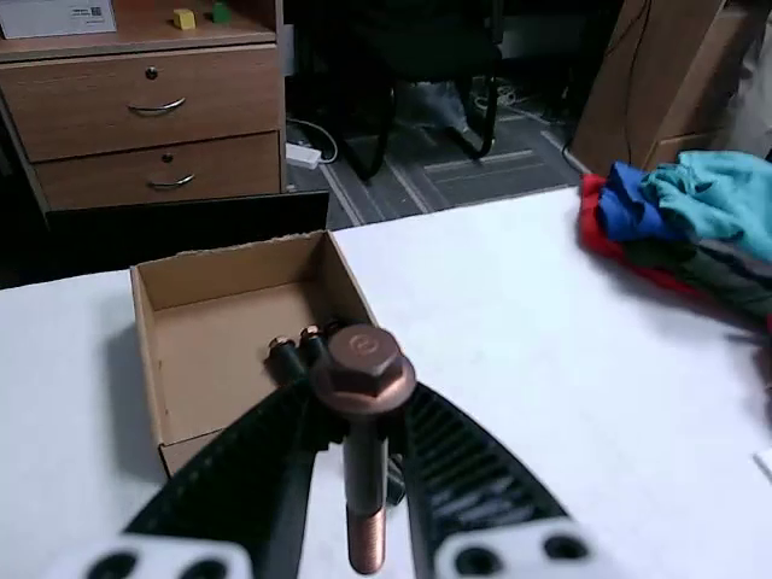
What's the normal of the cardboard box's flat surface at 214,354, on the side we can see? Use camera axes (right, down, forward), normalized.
[0.11, -0.69, -0.71]

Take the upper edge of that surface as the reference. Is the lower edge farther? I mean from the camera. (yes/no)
No

